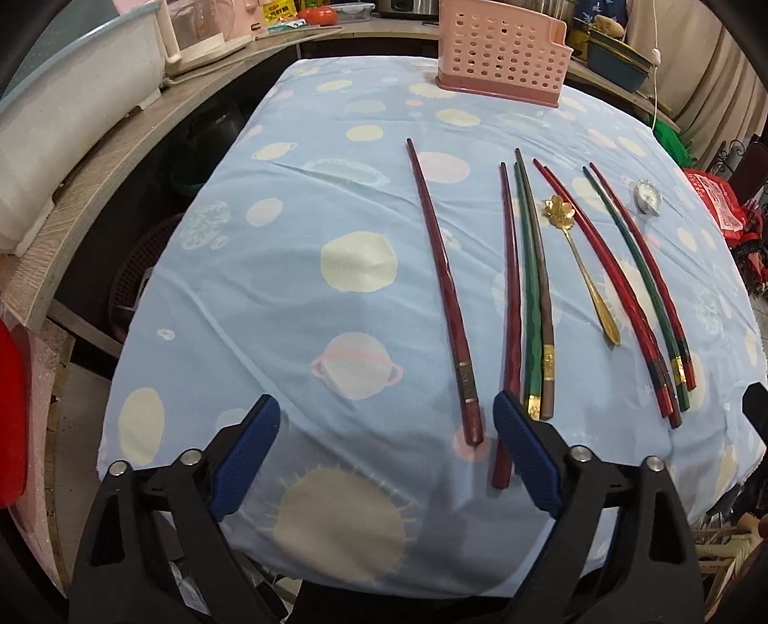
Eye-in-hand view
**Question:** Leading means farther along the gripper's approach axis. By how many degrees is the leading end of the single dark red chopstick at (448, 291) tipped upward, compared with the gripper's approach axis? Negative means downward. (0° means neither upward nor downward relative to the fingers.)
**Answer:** 48

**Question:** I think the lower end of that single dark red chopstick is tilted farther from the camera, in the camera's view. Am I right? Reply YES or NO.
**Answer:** NO

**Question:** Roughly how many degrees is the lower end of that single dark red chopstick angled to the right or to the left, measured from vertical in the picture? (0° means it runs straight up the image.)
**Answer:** 12° to the right

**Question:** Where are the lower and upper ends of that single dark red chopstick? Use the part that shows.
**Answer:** (475, 447) and (408, 139)

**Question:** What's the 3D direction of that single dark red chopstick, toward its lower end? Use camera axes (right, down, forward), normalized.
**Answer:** [0.08, 0.89, -0.45]

